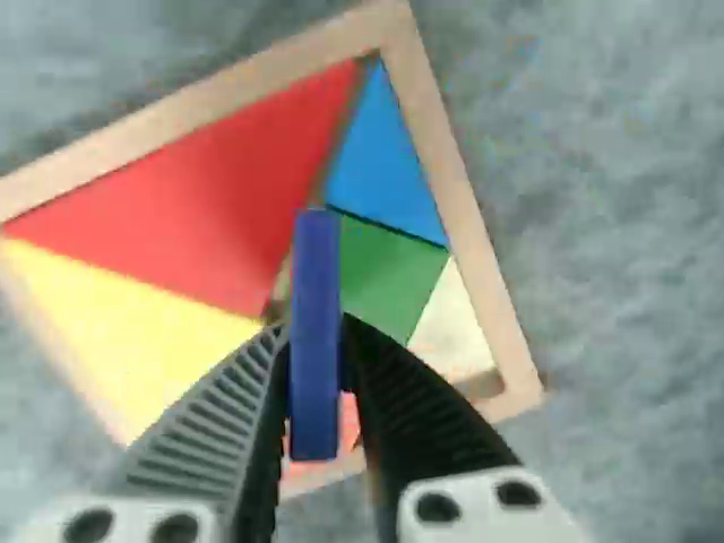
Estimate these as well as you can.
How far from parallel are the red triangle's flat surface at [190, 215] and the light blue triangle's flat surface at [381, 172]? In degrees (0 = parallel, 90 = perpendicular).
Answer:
2°
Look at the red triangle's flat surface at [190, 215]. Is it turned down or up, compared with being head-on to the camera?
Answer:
down
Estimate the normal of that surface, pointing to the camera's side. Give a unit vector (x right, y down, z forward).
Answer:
[-0.03, 0.41, -0.91]
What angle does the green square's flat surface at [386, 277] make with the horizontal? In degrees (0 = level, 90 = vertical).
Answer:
2°
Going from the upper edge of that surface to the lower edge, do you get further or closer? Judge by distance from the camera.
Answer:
further
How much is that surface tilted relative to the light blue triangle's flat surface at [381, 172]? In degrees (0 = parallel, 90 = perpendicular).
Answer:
1°
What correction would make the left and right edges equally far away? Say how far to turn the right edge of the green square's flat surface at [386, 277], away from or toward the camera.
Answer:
turn it toward the camera by 3°
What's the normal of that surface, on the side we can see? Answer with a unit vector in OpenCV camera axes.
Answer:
[0.01, 0.40, -0.92]
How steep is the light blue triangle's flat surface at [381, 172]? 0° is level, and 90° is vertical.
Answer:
3°
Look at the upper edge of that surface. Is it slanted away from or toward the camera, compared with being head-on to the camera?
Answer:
toward
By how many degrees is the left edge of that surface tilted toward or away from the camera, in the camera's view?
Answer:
toward by 3°
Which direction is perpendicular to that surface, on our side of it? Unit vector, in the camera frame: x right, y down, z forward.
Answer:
[0.01, 0.40, -0.91]
